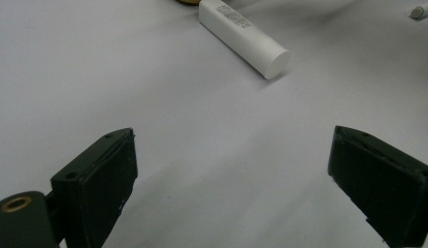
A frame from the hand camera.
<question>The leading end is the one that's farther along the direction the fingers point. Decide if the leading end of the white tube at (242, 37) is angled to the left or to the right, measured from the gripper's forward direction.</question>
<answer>to the left</answer>
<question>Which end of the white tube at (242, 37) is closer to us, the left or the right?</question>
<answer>the right end</answer>
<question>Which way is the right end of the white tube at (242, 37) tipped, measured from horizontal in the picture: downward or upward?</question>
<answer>downward</answer>
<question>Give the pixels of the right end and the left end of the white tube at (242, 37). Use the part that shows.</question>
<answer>(284, 68) and (198, 5)</answer>
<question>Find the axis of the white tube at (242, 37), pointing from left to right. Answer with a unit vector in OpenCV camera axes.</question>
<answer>[0.63, 0.67, -0.40]</answer>
